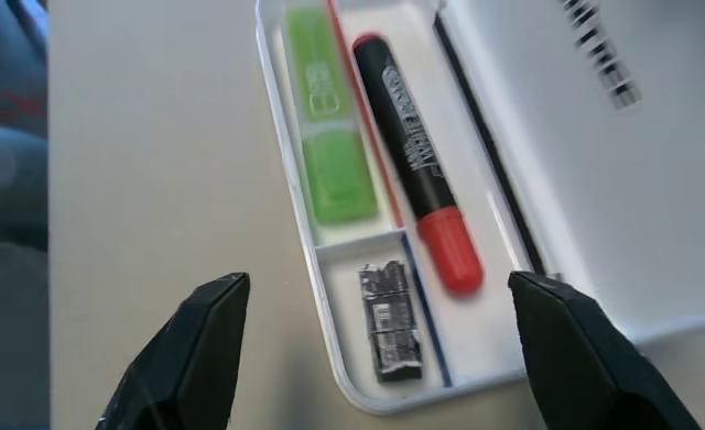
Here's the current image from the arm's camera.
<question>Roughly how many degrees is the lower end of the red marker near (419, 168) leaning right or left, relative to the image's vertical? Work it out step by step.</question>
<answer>Ends: lower (469, 294); upper (366, 33)
Result: Right by 22 degrees</answer>
